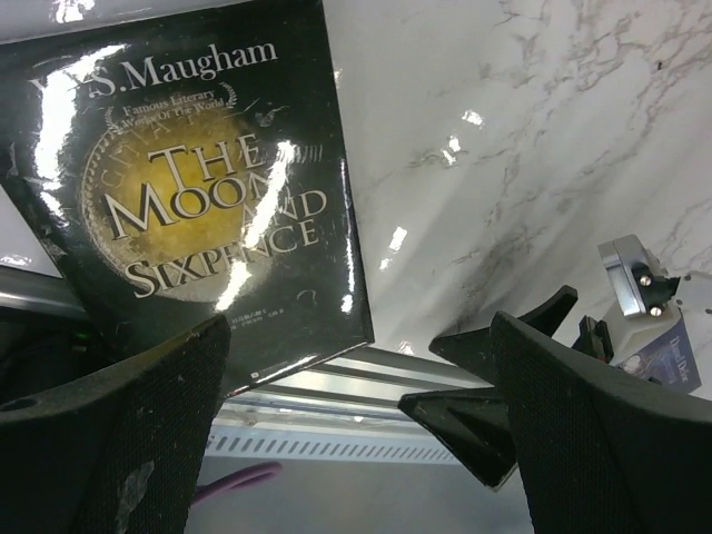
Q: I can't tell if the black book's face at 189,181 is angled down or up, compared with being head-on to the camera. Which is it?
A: down
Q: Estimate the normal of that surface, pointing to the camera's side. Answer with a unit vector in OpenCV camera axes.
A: x=0.34, y=0.51, z=-0.79
